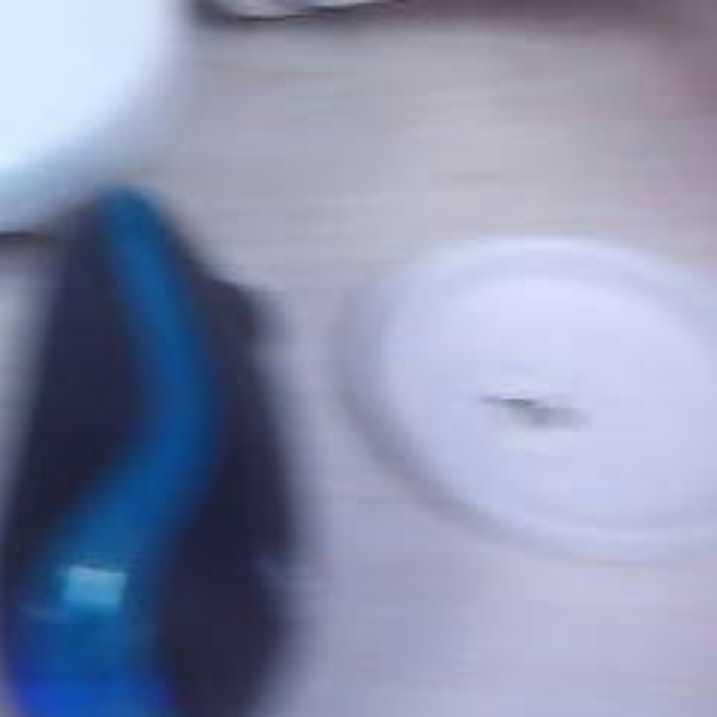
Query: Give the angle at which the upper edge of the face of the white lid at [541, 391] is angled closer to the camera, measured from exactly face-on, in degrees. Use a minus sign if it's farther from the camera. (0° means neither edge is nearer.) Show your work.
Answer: Normal (right, down, forward): x=0.07, y=-0.61, z=-0.79
Result: -37
